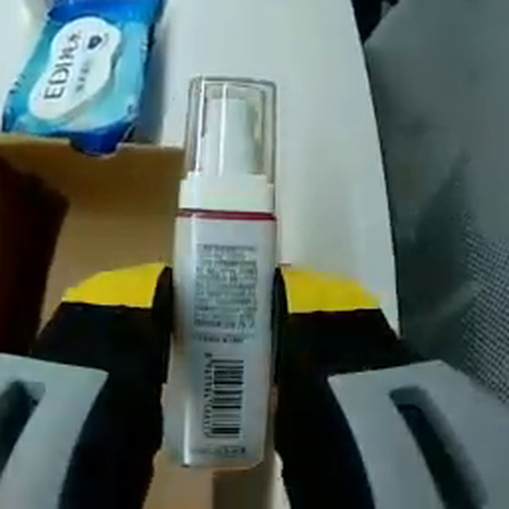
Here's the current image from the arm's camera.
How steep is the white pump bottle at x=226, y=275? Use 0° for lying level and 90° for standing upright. 16°
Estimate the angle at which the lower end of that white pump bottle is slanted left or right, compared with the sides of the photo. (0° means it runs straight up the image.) 2° left
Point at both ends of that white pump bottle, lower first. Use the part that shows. x=218, y=467 and x=232, y=77
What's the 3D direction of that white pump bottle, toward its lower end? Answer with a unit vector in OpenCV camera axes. (-0.02, 1.00, -0.01)
